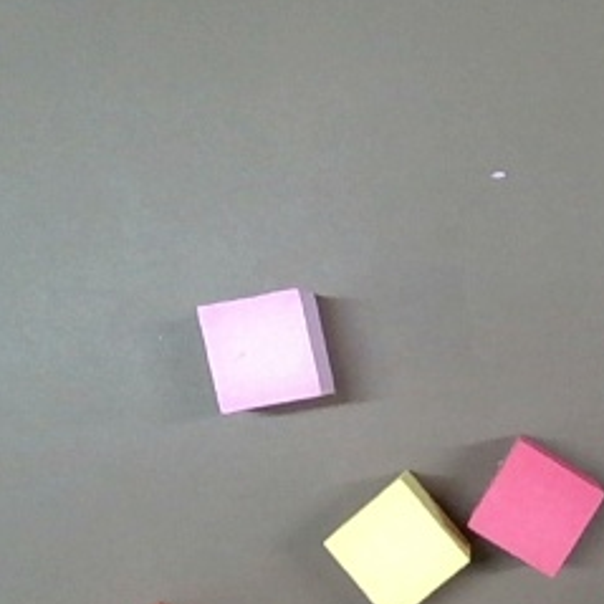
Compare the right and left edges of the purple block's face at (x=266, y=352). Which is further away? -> Left.
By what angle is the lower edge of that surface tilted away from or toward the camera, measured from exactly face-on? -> Toward by 1°.
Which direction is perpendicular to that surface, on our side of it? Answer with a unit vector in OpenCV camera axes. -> x=-0.17, y=-0.07, z=-0.98
